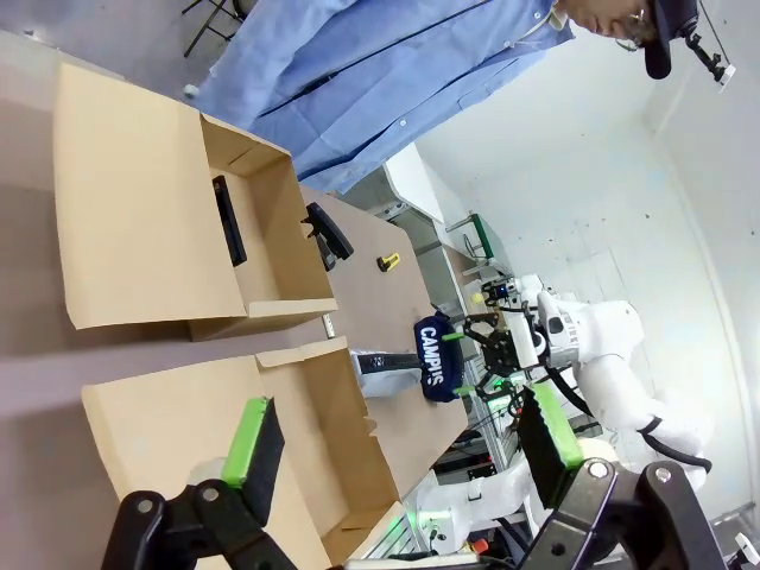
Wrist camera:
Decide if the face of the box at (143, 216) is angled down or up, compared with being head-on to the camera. Up.
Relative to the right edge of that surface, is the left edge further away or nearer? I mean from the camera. Nearer.
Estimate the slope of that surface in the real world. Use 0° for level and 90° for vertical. 2 deg.
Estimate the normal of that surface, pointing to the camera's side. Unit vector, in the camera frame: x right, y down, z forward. x=0.87, y=-0.35, z=-0.35
